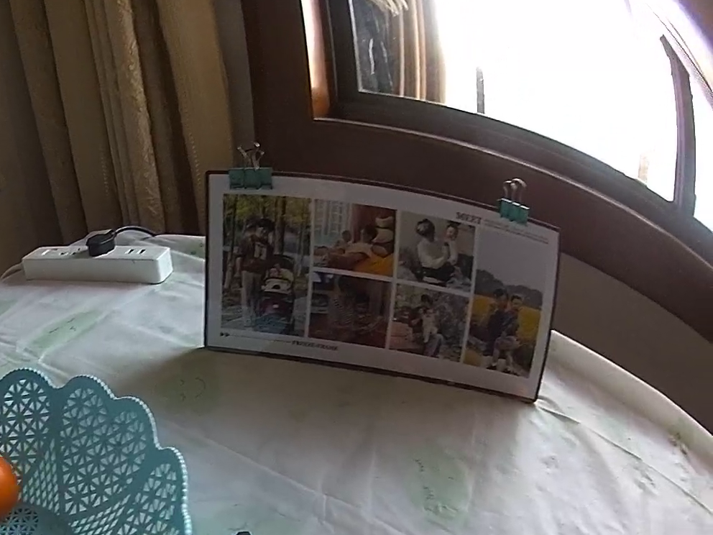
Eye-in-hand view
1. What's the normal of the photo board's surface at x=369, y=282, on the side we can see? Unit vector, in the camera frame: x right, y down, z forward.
[0.09, 0.05, -0.99]
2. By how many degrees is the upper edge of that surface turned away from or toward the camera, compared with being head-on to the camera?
Toward the camera by 5°
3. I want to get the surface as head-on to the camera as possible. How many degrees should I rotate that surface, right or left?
Turn it left by 7°
